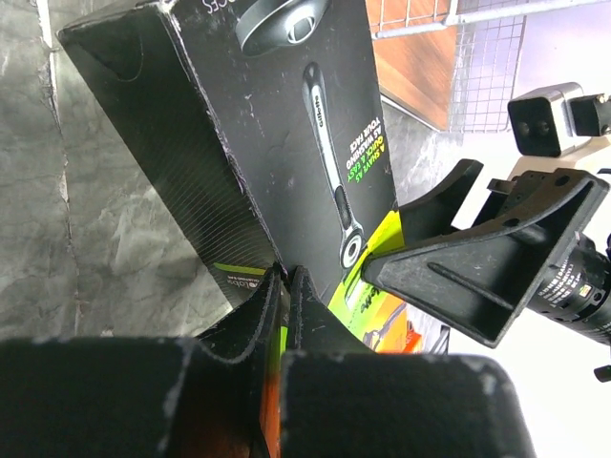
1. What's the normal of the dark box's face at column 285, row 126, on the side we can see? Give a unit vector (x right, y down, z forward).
(0.78, 0.23, -0.58)
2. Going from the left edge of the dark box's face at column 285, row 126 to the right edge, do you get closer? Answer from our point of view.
no
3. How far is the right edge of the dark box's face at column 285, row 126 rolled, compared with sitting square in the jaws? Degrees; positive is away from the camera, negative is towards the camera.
52
